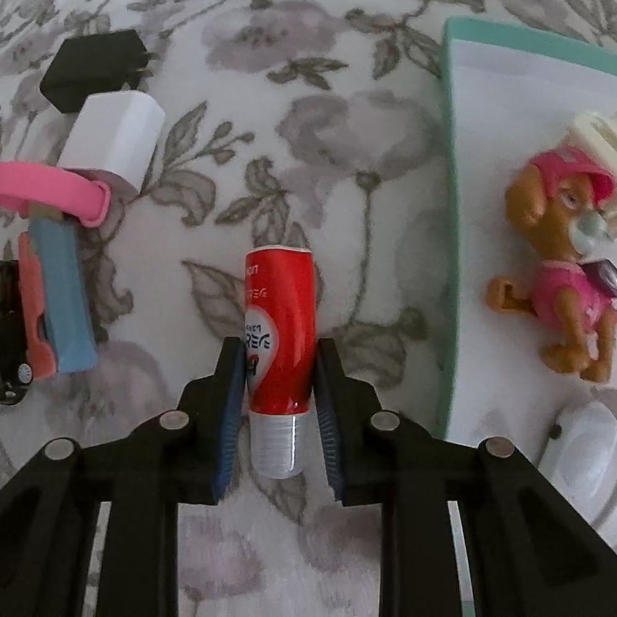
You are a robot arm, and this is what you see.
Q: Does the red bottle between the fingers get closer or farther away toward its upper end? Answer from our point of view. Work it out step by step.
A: Ends: upper (x=279, y=246); lower (x=280, y=478)
Axis, lower to upper (right, down, forward): (0.00, -0.99, -0.11)
Result: closer
